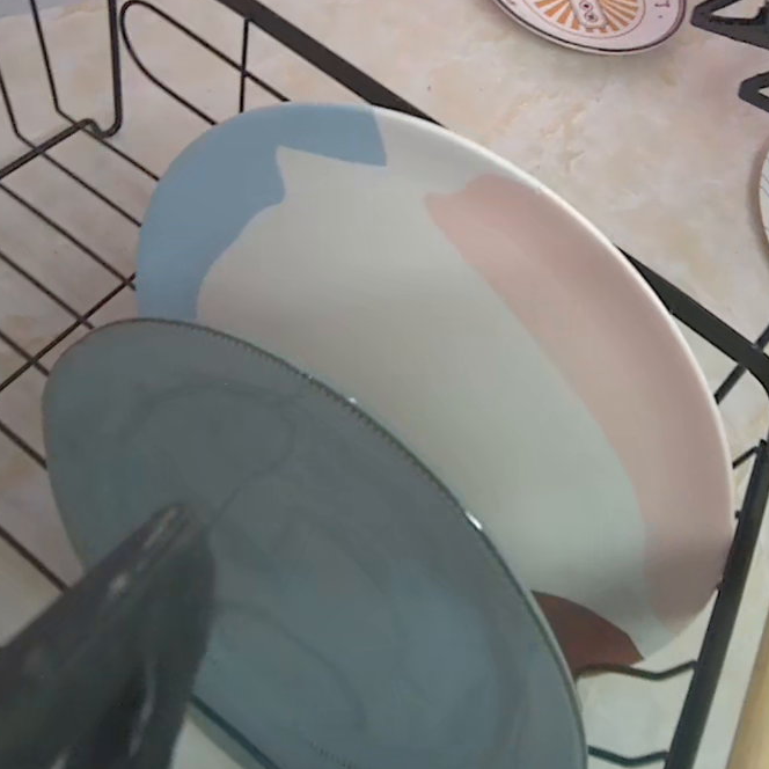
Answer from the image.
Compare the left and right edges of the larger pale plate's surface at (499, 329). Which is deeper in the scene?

left

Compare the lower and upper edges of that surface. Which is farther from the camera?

lower

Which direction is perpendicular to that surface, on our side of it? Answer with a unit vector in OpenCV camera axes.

[-0.51, 0.61, -0.61]

